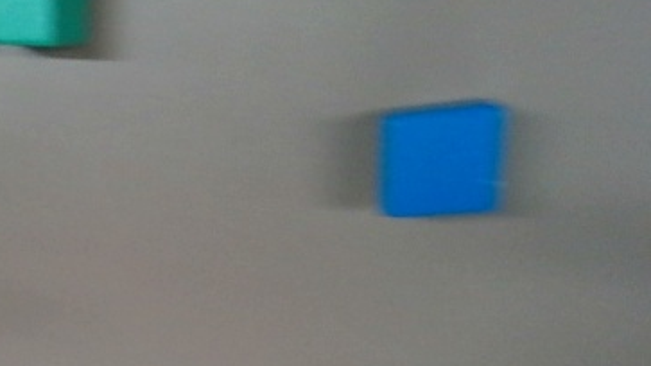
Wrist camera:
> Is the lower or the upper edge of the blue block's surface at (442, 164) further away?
lower
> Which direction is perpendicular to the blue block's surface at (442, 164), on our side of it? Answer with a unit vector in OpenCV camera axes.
x=-0.09, y=0.17, z=-0.98
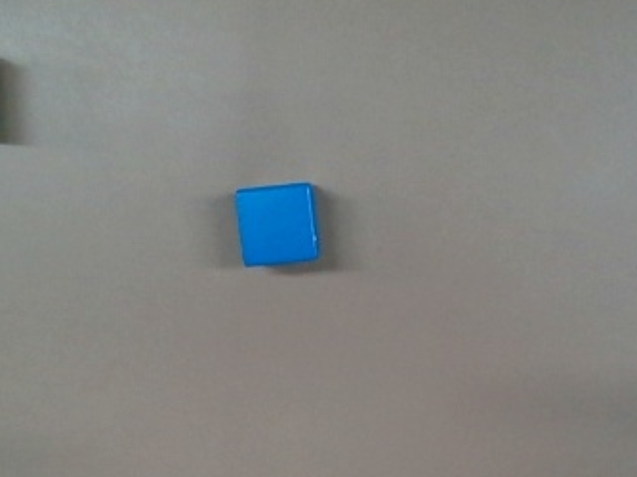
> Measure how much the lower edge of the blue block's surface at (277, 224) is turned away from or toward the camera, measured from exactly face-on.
away by 3°
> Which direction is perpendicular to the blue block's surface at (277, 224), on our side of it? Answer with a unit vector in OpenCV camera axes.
x=-0.07, y=0.06, z=-1.00
